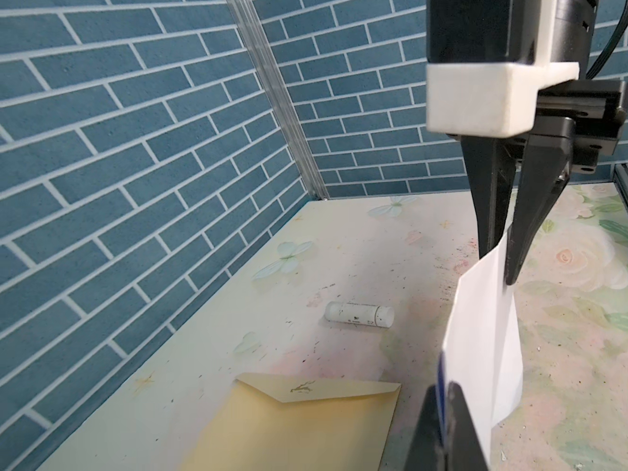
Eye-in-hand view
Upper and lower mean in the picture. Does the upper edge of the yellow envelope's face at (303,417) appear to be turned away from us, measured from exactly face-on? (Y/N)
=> Y
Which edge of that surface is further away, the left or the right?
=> the left edge
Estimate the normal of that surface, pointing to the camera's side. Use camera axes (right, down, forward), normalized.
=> [-0.38, -0.81, -0.46]
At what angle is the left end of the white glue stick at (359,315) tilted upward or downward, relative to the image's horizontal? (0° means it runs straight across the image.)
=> upward by 7°
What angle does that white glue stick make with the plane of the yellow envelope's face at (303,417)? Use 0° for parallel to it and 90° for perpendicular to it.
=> 1°
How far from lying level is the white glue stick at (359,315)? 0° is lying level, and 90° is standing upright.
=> 1°
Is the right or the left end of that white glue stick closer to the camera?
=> the right end
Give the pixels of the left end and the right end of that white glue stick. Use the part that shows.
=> (324,311) and (393,318)
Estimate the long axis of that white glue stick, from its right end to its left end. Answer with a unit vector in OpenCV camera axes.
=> [-0.76, -0.03, 0.65]
